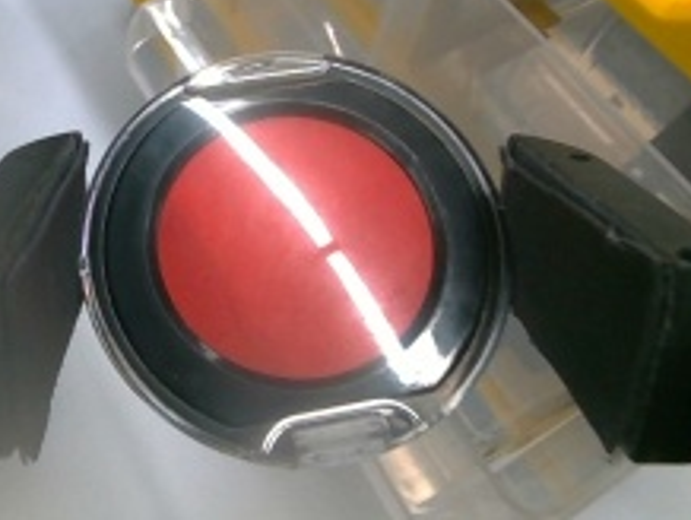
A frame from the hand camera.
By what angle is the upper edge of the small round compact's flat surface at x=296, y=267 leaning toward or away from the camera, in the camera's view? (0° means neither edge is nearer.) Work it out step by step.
Normal (right, down, forward): x=0.14, y=-0.07, z=-0.99
Result: away from the camera by 3 degrees
